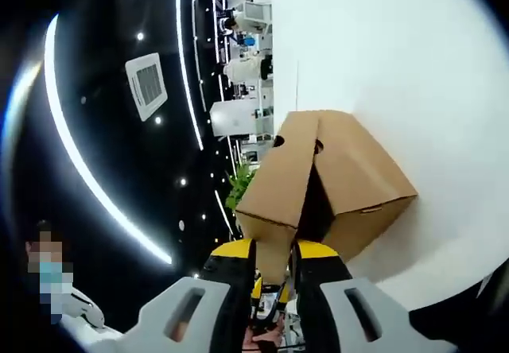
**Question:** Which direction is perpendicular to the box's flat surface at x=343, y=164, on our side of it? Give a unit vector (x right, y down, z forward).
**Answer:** (-0.06, -0.68, -0.73)

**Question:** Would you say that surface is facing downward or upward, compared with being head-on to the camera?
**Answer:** Upward.

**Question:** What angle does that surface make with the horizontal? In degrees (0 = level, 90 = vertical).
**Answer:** 88 degrees.

